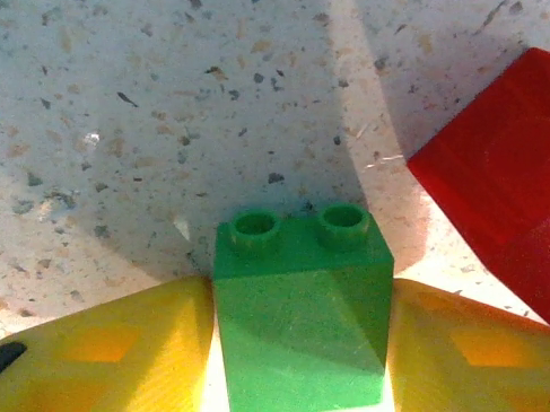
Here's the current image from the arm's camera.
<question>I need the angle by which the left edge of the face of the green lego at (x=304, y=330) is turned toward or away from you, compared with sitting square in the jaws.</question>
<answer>Toward me by 7 degrees.</answer>
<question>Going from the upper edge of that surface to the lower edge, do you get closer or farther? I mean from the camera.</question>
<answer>Farther.</answer>
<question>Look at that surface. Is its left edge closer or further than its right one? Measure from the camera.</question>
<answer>Closer.</answer>
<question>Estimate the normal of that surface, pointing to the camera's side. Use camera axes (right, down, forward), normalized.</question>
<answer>x=0.07, y=0.52, z=-0.85</answer>
